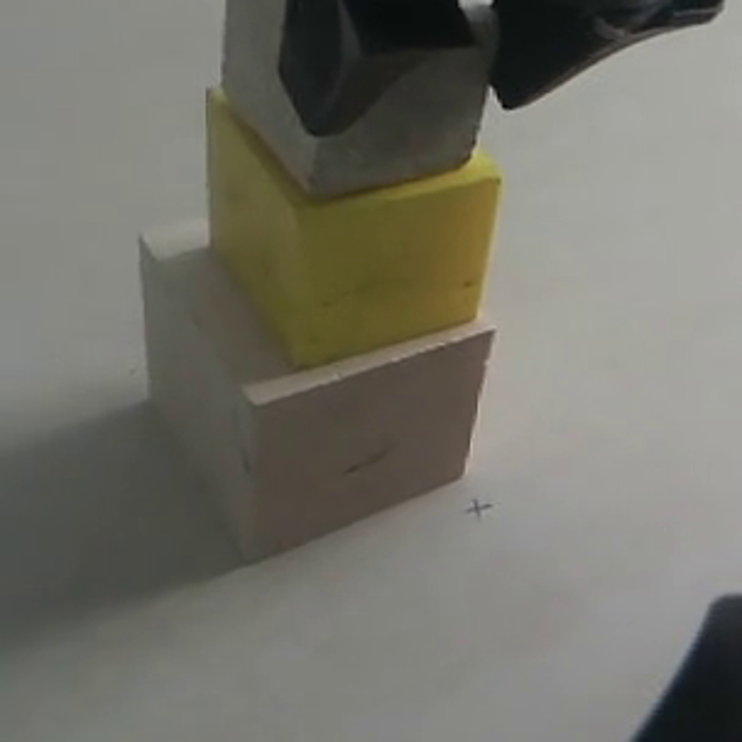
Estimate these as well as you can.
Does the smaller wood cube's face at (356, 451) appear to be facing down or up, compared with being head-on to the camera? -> down
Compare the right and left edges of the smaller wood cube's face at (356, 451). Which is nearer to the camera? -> left
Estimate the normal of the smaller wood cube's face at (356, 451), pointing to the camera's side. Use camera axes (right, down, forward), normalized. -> x=0.47, y=0.67, z=-0.57
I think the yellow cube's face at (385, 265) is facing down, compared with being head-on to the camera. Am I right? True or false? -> true
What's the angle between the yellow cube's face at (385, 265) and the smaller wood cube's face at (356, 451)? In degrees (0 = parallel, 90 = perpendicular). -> 3 degrees
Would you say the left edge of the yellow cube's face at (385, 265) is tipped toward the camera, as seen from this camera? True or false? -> true
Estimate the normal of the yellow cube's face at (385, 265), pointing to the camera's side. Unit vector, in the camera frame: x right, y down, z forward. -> x=0.43, y=0.68, z=-0.60
